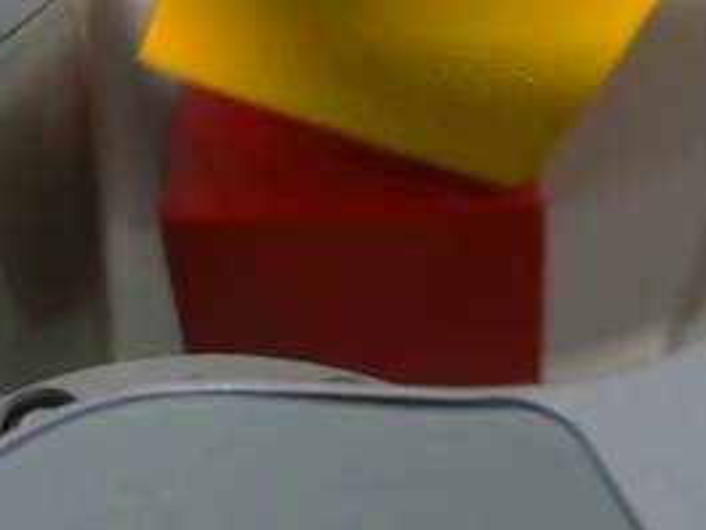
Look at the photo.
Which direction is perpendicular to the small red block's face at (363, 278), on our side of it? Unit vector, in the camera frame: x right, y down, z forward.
[0.06, 0.65, -0.76]
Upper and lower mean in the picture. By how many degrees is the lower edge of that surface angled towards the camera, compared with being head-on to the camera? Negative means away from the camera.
-41
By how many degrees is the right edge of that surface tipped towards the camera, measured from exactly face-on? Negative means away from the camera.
-5
